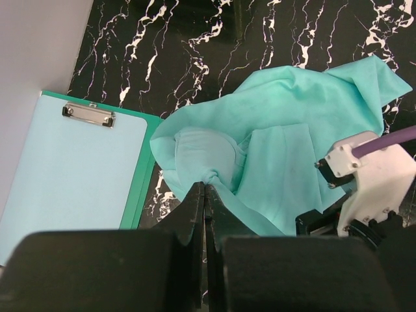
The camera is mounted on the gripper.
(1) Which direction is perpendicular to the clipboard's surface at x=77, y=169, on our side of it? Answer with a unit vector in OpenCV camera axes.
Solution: (-0.13, -0.09, -0.99)
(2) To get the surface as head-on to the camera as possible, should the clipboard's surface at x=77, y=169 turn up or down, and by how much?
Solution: Turn it down by 3 degrees.
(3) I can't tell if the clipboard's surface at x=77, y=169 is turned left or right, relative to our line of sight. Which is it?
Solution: Left.
